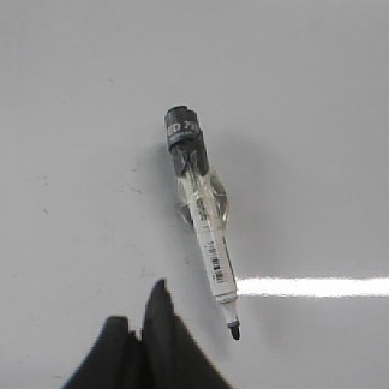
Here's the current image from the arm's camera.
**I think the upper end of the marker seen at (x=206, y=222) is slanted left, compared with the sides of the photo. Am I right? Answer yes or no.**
yes

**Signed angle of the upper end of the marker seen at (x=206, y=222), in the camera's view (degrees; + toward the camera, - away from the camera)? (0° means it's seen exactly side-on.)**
-5

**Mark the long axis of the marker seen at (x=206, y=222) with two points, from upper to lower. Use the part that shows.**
(x=177, y=106) and (x=237, y=339)

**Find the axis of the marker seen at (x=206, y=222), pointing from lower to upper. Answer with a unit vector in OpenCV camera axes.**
[-0.25, -0.96, 0.13]

